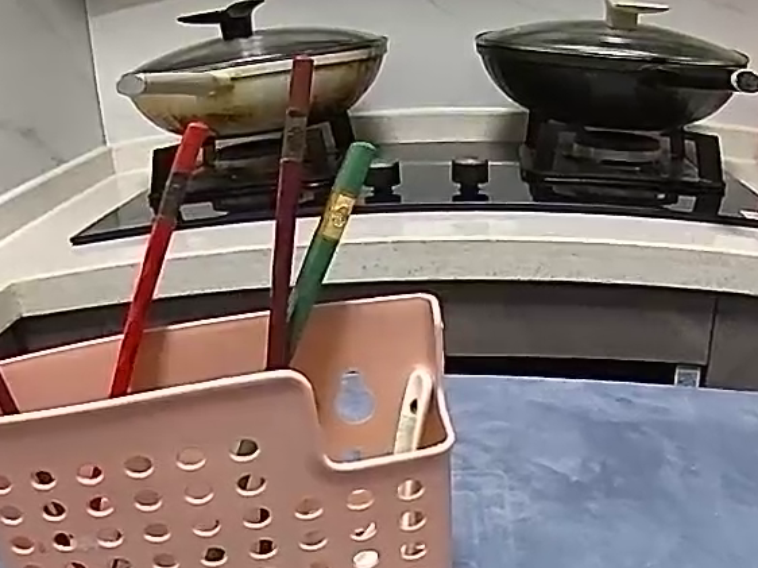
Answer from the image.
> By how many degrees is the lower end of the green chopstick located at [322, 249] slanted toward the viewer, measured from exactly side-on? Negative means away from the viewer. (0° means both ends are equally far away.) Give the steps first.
Ends: lower [282, 358]; upper [365, 141]
Axis, upper to lower (right, down, forward): [-0.35, 0.94, 0.02]
Result: 0
